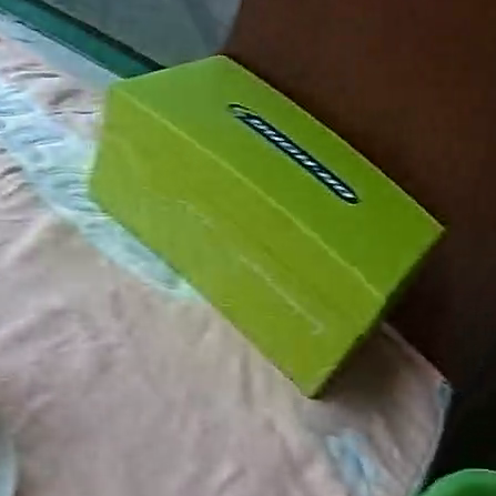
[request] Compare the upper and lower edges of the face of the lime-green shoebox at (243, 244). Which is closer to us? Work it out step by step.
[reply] Normal (right, down, forward): x=-0.51, y=0.31, z=-0.80
Result: The upper edge.
